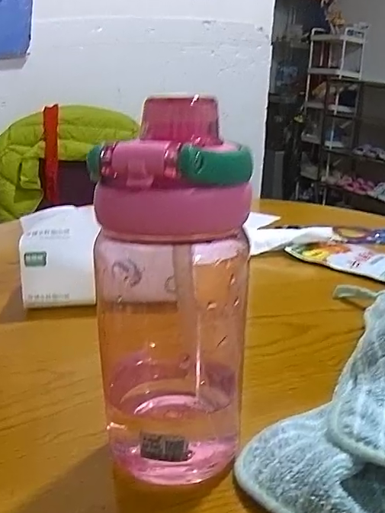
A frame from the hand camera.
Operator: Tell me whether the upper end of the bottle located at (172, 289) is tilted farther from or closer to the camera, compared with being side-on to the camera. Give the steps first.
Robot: Ends: upper (184, 96); lower (170, 484)
Axis, lower to upper (right, down, forward): [0.04, -0.95, -0.30]
Result: closer
